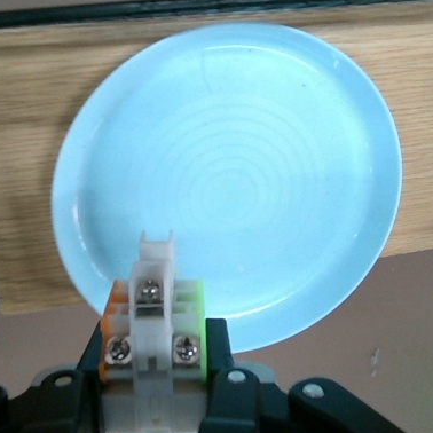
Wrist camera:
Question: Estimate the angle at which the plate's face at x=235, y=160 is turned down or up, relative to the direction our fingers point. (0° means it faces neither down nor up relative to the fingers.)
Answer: down by 15 degrees

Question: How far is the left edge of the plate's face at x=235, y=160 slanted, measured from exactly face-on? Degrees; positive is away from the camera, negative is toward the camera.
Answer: -17

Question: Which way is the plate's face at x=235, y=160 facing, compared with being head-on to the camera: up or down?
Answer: down

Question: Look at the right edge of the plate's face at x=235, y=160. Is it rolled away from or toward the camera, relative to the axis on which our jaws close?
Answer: away

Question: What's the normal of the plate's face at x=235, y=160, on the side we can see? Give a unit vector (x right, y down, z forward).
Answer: x=0.23, y=0.42, z=-0.88

